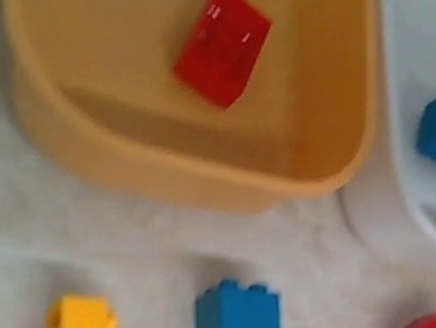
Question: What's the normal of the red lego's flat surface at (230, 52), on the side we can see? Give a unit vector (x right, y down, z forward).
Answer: [0.36, -0.29, -0.89]

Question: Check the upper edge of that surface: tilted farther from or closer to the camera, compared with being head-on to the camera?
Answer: farther

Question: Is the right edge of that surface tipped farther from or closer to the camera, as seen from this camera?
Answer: farther

